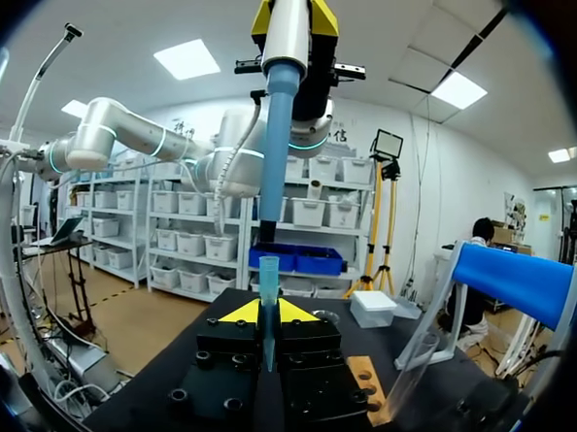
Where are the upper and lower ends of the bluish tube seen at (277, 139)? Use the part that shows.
(286, 60) and (268, 221)

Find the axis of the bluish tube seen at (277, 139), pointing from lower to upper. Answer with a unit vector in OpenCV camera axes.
(0.11, -0.99, -0.05)

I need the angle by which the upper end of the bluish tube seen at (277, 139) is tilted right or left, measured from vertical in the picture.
6° right

